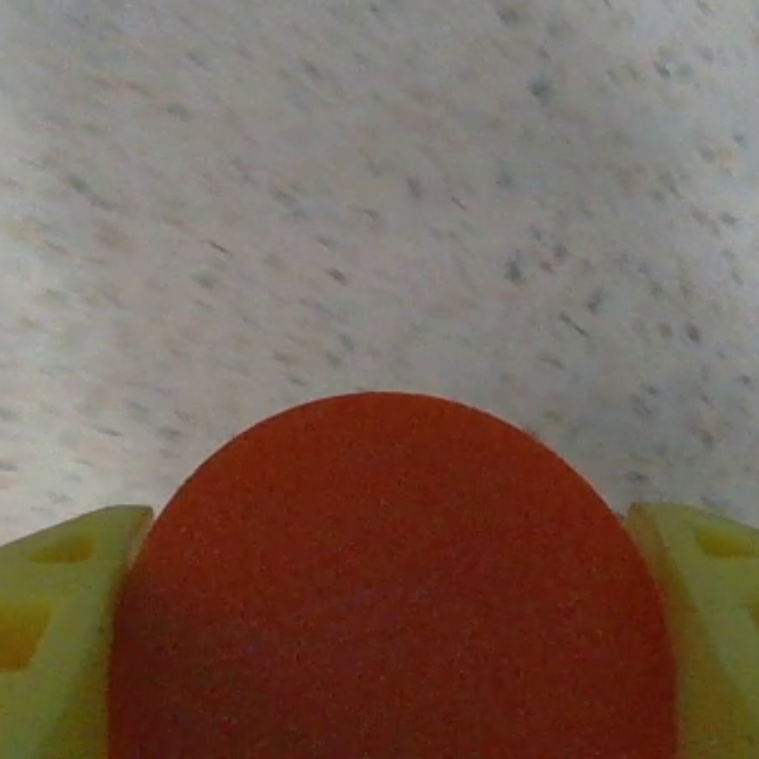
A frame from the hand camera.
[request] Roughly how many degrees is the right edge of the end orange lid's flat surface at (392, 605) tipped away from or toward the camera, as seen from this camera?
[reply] Away from the camera by 1 degree.
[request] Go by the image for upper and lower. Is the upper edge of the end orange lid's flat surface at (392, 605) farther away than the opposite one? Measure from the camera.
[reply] Yep.
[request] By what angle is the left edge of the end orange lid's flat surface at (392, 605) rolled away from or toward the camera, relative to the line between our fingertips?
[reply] Toward the camera by 1 degree.
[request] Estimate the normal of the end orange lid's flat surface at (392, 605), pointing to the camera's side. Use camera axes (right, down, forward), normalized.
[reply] (0.00, -0.43, -0.90)
